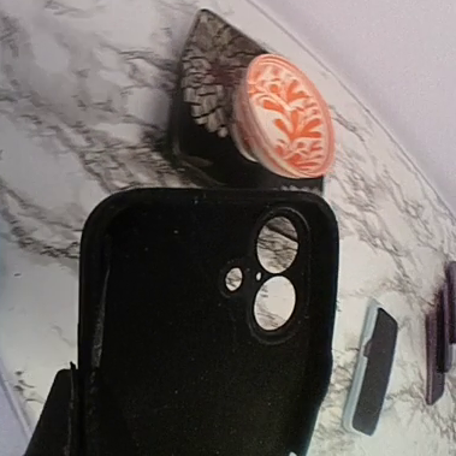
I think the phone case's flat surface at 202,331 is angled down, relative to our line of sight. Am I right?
yes
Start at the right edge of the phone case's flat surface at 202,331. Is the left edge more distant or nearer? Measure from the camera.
nearer
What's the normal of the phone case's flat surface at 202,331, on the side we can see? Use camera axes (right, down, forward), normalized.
x=0.45, y=0.09, z=-0.89
